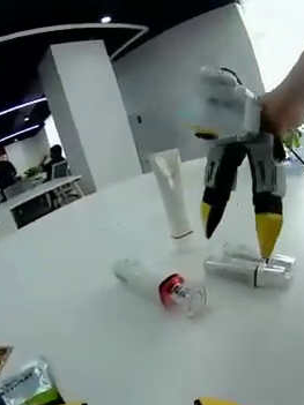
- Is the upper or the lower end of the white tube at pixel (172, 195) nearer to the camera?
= upper
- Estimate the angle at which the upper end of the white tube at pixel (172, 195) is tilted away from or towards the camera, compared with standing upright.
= away by 2°
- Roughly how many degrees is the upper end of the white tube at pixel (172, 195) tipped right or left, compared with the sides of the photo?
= left by 14°
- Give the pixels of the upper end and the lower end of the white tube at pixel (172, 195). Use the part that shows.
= (161, 152) and (182, 238)
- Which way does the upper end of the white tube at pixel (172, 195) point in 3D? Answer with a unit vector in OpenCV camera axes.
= (-0.25, -0.94, -0.24)
